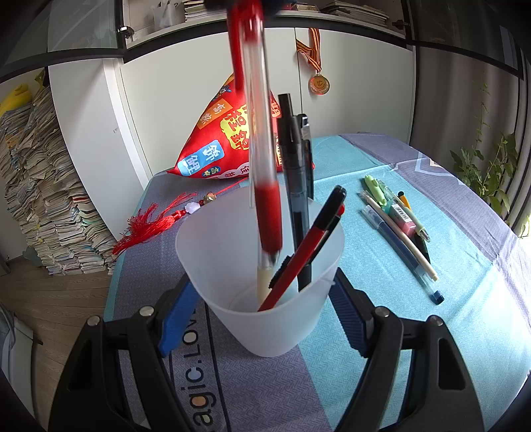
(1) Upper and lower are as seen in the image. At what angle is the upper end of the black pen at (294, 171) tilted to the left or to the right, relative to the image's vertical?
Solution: Left by 8°.
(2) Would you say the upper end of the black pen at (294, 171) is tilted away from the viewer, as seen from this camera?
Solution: No.
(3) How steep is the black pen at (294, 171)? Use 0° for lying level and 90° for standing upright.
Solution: 78°.
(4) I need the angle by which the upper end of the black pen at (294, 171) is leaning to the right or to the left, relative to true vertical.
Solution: Left by 6°.
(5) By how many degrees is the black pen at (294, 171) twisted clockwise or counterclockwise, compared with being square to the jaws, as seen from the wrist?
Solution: CCW by 11°.
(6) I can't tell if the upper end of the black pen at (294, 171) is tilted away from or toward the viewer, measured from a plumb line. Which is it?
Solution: Away.
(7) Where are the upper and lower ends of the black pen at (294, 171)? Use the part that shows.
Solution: (282, 94) and (303, 249)
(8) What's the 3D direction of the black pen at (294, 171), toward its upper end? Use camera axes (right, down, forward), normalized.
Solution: (-0.18, -0.86, -0.47)
